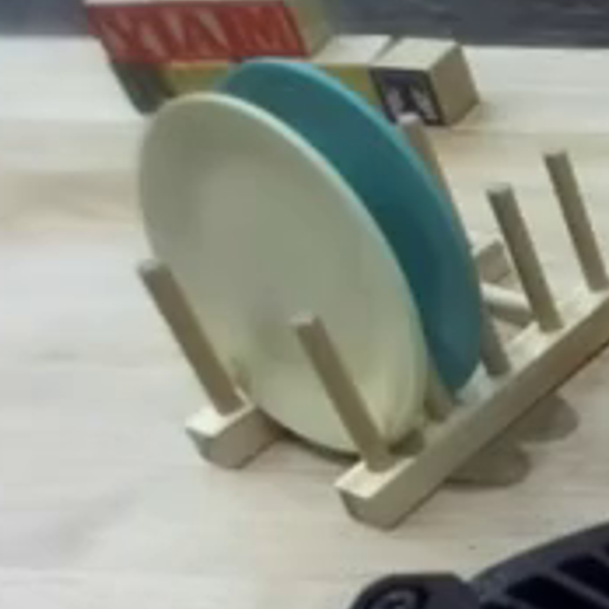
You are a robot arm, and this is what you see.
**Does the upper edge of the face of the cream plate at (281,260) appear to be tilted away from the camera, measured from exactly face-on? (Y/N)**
N

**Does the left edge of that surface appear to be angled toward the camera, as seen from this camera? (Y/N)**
N

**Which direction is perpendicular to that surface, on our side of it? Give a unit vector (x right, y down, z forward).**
(-0.77, 0.41, -0.50)

